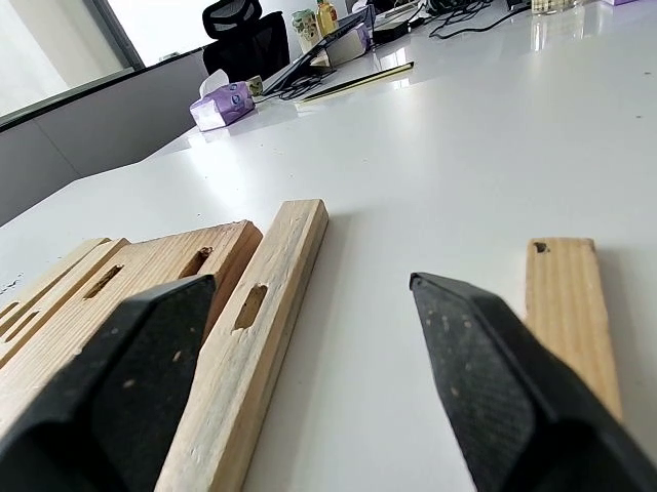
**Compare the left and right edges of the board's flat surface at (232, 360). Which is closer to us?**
Right

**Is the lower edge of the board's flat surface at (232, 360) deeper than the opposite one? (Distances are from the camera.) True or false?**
False

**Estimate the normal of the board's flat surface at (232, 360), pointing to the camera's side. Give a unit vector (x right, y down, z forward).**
(-0.26, -0.77, -0.58)

